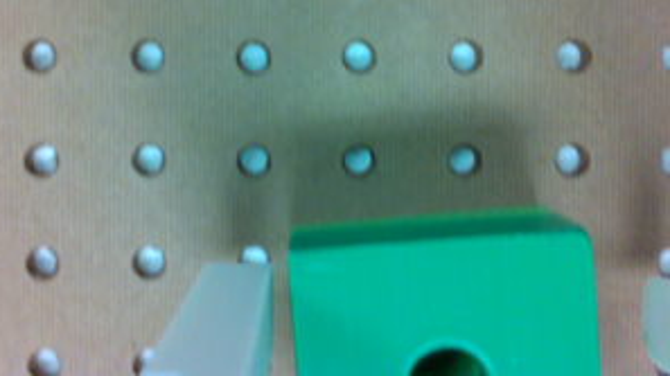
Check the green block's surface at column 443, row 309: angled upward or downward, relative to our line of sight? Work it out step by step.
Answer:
Normal (right, down, forward): (0.04, 0.13, -0.99)
Result: down
